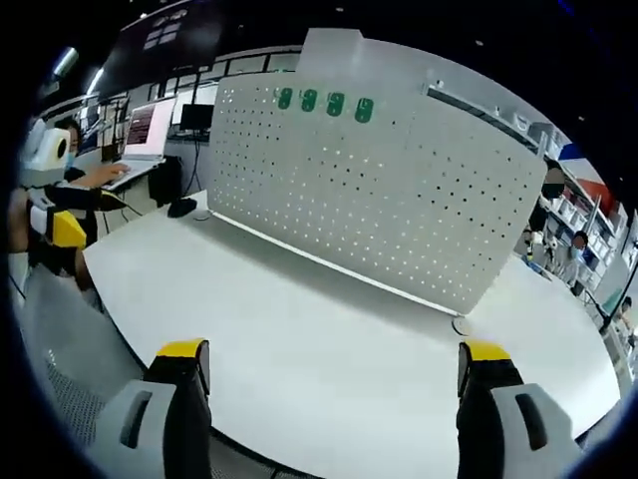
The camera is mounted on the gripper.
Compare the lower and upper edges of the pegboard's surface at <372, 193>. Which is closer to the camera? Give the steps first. Normal (right, down, forward): [-0.39, 0.40, -0.83]
Result: The upper edge
